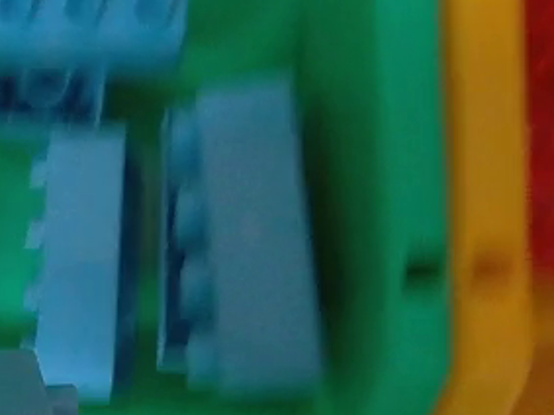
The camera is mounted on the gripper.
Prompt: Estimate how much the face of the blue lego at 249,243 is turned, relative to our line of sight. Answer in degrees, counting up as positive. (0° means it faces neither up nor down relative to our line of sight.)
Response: 12

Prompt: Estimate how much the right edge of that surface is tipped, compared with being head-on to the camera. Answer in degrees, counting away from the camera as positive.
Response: 5

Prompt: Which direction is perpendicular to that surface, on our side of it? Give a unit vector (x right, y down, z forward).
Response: (0.12, -0.25, -0.96)

